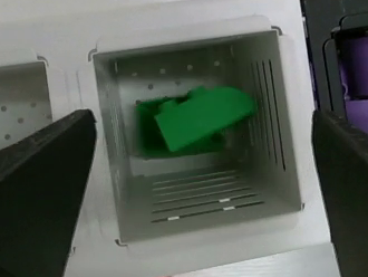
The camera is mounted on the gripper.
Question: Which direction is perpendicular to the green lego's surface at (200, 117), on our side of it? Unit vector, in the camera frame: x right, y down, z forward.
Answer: (-0.06, -0.11, -0.99)

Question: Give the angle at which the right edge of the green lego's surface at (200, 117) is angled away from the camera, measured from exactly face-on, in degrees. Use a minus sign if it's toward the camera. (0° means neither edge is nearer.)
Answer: -1

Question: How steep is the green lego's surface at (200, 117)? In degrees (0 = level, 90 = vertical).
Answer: 16°

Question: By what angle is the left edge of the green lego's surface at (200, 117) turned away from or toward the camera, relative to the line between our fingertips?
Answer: toward the camera by 1°

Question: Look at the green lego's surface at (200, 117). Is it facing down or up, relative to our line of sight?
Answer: up

